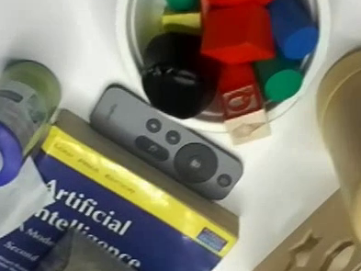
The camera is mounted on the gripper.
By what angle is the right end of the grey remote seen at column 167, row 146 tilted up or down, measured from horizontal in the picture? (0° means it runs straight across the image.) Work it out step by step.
Ends: right column 234, row 188; left column 97, row 103
Result: down by 32 deg
